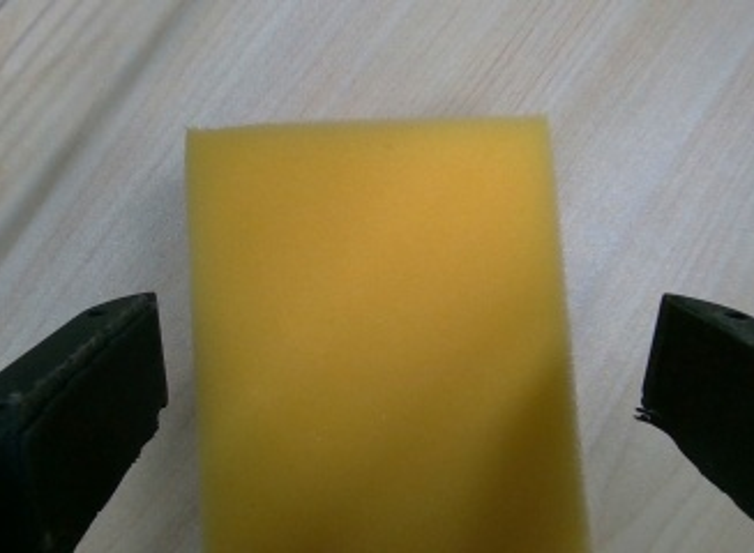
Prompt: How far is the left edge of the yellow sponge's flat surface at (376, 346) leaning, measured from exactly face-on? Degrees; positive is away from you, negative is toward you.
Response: -6

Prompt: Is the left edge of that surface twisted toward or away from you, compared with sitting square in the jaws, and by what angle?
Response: Toward by 4 degrees.

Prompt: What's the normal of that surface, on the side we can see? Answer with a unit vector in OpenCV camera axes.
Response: [0.11, -0.07, -0.99]

